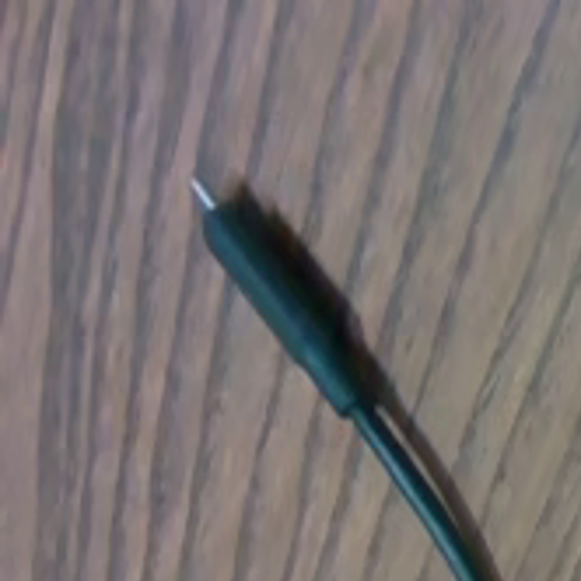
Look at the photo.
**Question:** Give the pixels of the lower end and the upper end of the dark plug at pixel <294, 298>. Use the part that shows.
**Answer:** <371, 407> and <208, 176>

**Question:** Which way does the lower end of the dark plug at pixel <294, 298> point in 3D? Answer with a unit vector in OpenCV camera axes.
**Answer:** [0.44, 0.80, -0.40]

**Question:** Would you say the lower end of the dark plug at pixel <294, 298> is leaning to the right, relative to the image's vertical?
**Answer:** Yes

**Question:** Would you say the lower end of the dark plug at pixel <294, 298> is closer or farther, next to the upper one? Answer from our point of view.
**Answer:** Closer

